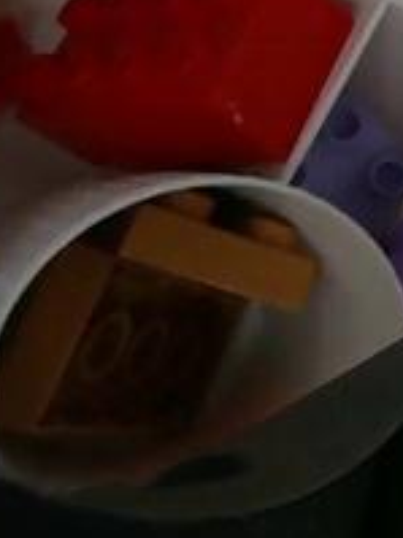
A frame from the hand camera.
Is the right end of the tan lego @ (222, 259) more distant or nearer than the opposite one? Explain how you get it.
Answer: Ends: right (312, 288); left (126, 229)
Axis, left to right (right, down, forward): (0.92, 0.33, 0.21)
Result: More distant
